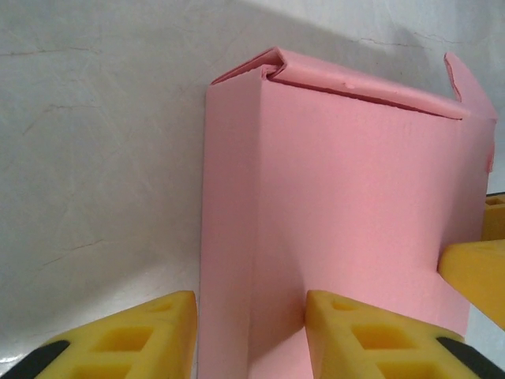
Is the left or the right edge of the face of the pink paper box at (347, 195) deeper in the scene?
Right

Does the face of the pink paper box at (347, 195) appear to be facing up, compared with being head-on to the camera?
No

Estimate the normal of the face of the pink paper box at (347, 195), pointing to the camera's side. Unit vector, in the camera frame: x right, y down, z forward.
[0.54, 0.11, -0.83]

